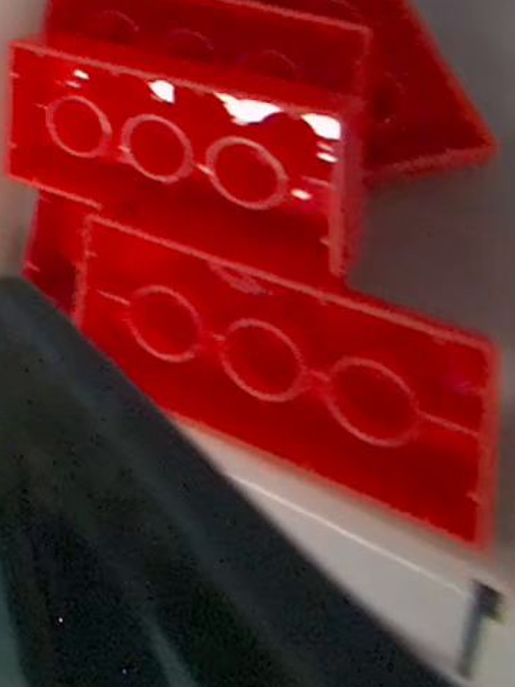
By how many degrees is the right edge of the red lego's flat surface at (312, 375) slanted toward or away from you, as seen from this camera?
4 deg toward me
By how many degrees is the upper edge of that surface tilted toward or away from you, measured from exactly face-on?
2 deg toward me
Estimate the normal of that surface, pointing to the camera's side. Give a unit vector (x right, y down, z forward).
(-0.10, 0.03, -0.99)
